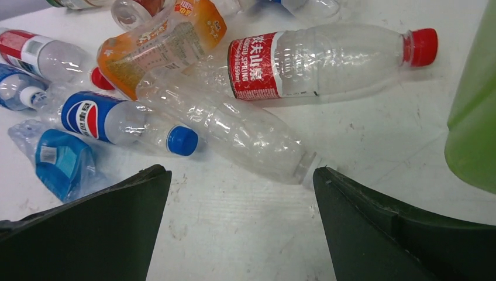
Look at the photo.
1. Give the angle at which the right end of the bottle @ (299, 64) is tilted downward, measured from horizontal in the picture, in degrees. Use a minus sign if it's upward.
-7
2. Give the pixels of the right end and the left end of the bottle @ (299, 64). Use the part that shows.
(437, 47) and (185, 79)
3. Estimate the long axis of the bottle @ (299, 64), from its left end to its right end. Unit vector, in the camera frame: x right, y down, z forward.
x=0.98, y=-0.08, z=-0.17
